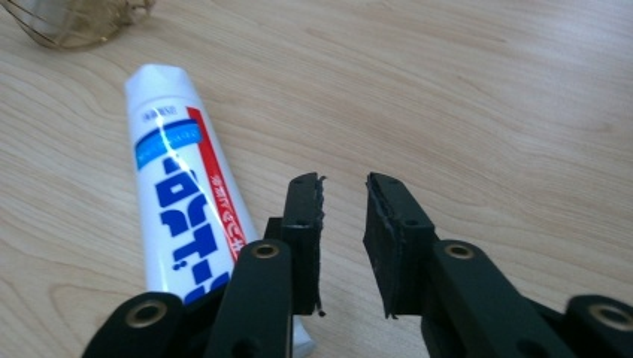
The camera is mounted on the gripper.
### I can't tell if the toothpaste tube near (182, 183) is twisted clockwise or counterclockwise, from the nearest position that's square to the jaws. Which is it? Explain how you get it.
Ends: upper (157, 64); lower (207, 297)
Axis, lower to upper (right, down, forward): x=-0.33, y=-0.88, z=0.34
Fingers: x=-0.01, y=-0.31, z=0.95
Result: CCW

